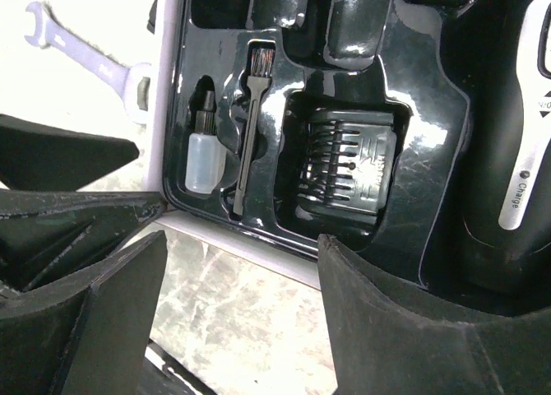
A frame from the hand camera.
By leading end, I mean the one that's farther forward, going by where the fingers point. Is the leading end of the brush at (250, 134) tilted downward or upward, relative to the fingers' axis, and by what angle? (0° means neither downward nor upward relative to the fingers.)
Upward by 54 degrees.
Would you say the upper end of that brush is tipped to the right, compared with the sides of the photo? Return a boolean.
True
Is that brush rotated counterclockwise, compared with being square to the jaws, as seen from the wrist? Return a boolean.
False
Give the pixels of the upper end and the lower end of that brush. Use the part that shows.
(263, 47) and (237, 214)
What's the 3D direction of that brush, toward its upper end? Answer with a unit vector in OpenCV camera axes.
(0.17, -0.96, -0.23)
